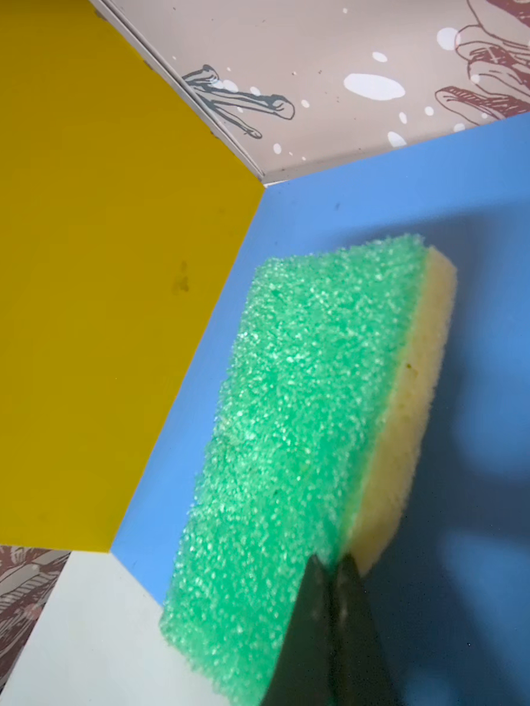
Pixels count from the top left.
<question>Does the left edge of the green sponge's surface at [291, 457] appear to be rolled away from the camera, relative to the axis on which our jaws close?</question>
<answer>Yes</answer>
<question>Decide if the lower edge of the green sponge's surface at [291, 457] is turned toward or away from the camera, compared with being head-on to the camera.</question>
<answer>Toward the camera</answer>
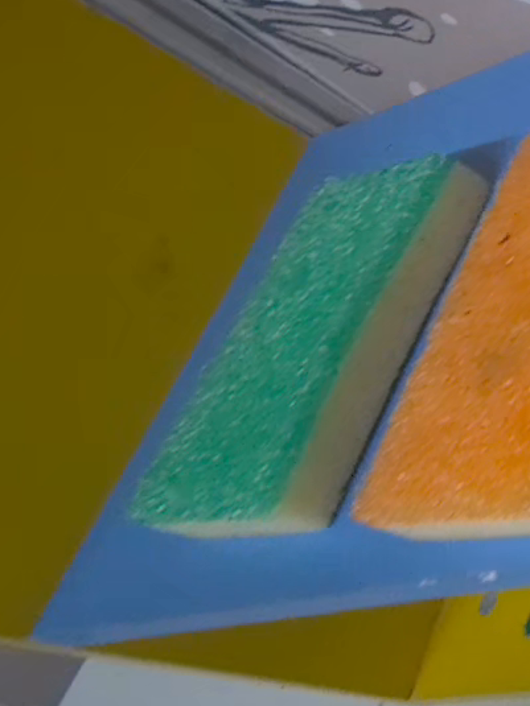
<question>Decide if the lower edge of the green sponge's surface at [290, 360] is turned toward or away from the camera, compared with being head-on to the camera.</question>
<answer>Toward the camera</answer>
